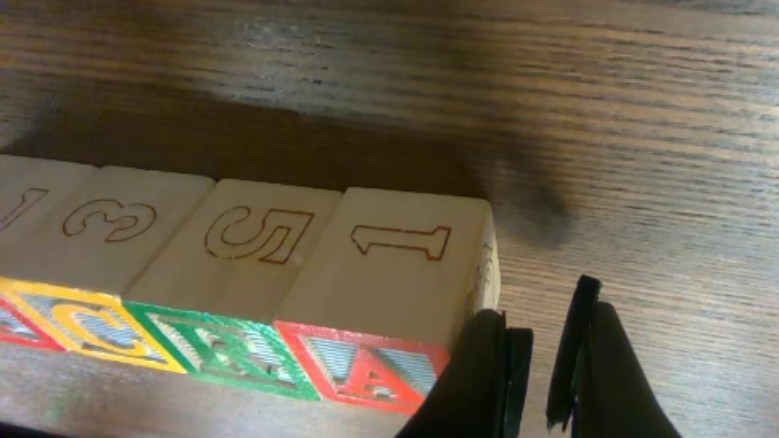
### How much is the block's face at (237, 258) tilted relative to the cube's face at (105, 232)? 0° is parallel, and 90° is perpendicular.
0 degrees

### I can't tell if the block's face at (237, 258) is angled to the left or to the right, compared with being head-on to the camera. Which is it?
left

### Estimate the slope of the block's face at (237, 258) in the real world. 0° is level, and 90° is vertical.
88 degrees

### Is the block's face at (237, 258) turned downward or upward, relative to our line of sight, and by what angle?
40 degrees up

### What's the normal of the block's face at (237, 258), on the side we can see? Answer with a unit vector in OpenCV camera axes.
[-0.22, -0.63, -0.74]

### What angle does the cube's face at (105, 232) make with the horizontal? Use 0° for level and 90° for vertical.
88 degrees

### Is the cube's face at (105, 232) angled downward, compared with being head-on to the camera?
nope

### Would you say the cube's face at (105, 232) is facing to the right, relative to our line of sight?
nope

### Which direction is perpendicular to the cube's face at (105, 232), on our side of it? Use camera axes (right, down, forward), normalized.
[-0.21, -0.63, -0.75]

